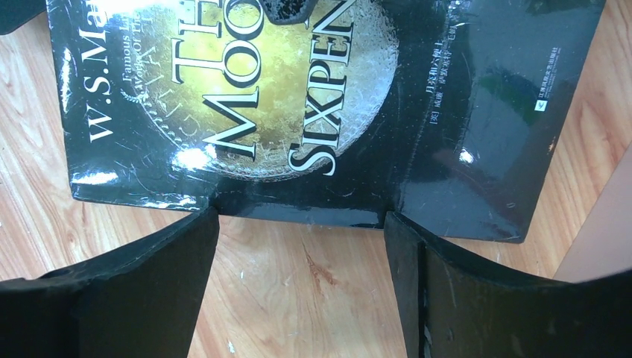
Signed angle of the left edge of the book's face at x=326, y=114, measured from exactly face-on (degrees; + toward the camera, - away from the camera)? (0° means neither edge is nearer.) 3
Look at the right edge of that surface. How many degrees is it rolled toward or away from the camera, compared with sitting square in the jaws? Away by 1°.
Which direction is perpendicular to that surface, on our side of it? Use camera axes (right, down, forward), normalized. [0.02, 0.31, -0.95]
